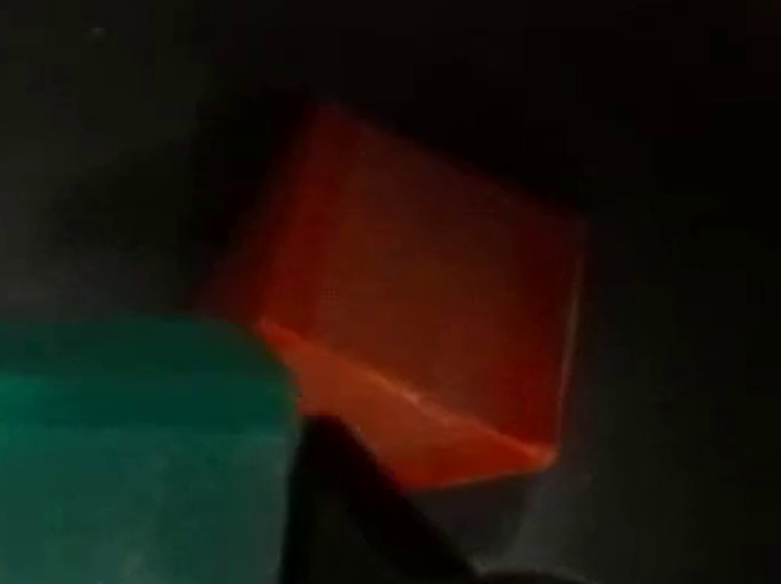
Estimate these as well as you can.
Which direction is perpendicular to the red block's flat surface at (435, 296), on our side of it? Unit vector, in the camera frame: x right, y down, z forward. (0.57, -0.54, -0.62)
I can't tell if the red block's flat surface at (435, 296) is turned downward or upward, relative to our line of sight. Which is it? up
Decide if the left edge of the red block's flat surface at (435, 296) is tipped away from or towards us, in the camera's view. towards
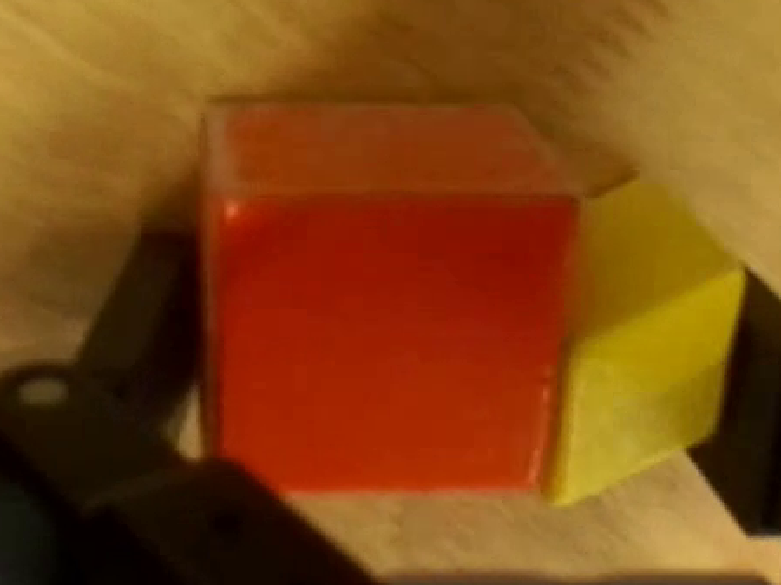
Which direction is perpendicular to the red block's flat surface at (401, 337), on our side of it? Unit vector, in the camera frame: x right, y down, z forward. (0.20, 0.47, -0.86)
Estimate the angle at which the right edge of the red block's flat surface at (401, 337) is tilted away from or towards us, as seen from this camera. 14 degrees away
